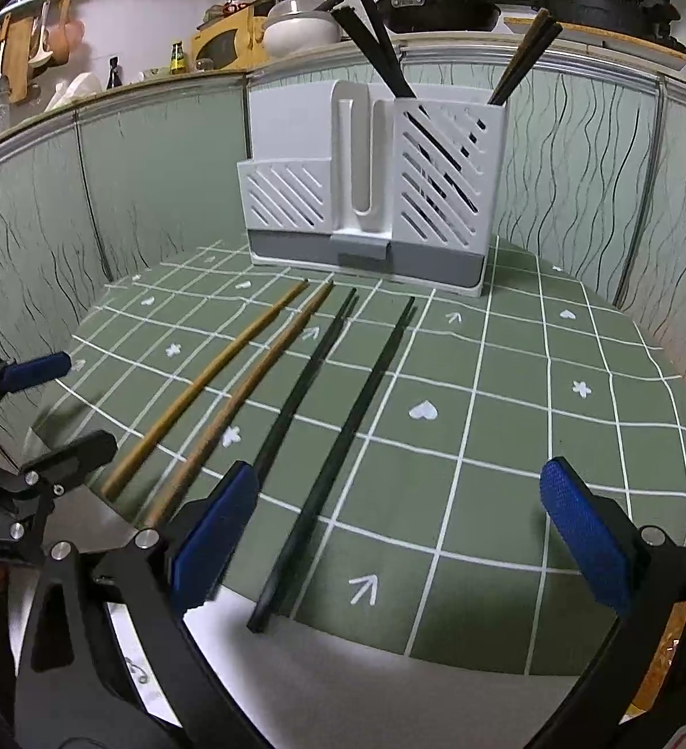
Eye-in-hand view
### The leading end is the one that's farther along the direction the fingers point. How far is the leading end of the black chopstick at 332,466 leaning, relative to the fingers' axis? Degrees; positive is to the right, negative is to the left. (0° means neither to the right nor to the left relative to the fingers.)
19

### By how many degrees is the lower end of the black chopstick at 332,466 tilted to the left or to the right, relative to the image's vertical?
left by 26°

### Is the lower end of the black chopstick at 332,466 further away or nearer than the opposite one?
nearer

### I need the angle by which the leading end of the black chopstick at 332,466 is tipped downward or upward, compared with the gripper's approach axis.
up by 28°

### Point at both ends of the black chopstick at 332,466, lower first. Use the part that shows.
254,632 and 414,298

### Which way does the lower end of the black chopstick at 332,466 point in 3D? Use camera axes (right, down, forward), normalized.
(-0.39, 0.66, -0.64)

